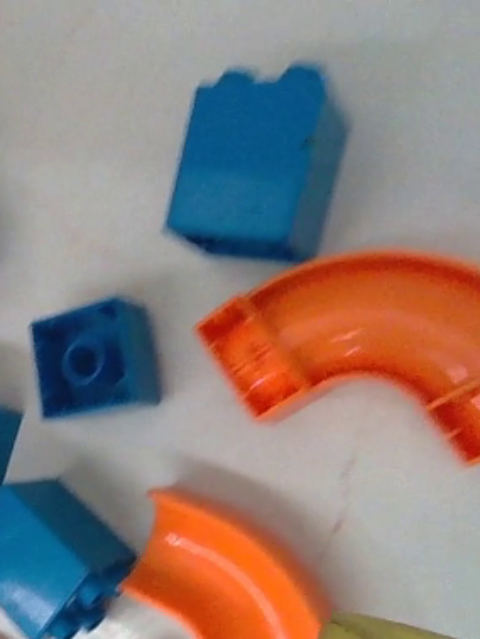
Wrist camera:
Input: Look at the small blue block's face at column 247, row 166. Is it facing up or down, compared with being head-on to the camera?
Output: Up
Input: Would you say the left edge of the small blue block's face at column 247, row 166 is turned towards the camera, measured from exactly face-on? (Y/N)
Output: N
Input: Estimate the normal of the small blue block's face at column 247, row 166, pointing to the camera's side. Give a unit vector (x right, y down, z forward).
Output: x=-0.29, y=-0.13, z=-0.95
